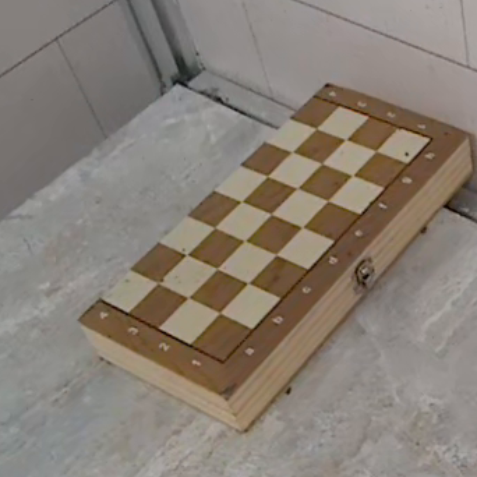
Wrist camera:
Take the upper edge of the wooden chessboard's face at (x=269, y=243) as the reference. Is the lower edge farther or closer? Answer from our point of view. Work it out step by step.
Normal (right, down, forward): (-0.29, -0.73, -0.62)
Result: Closer
